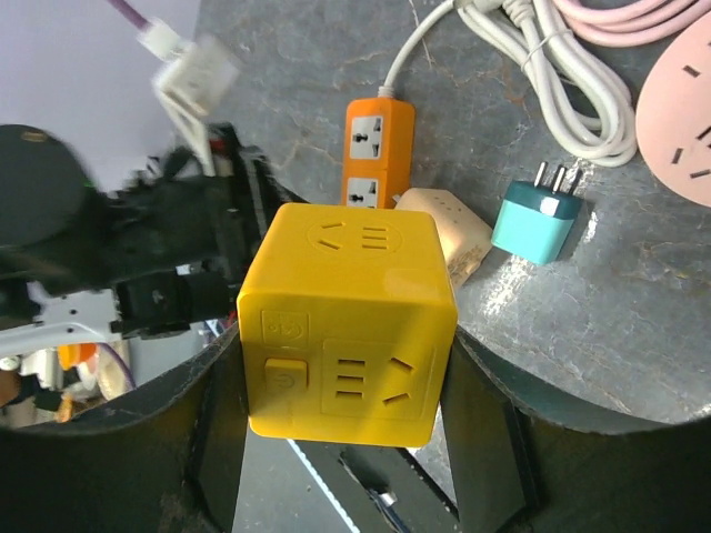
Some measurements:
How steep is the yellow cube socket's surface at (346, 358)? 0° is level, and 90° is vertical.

45 degrees.

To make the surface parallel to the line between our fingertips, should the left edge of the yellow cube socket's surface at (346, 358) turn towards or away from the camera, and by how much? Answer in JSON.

{"turn": "towards", "degrees": 1}

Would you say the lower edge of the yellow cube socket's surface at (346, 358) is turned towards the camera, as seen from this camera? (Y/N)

N

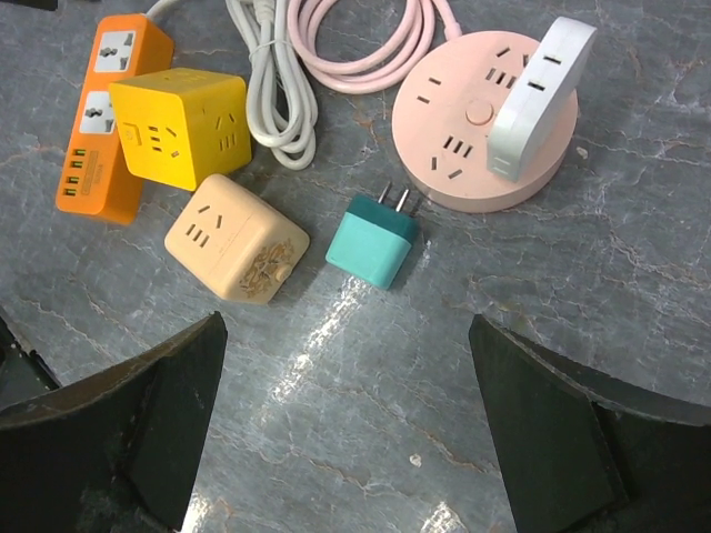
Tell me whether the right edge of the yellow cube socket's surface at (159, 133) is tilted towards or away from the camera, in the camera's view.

Towards.

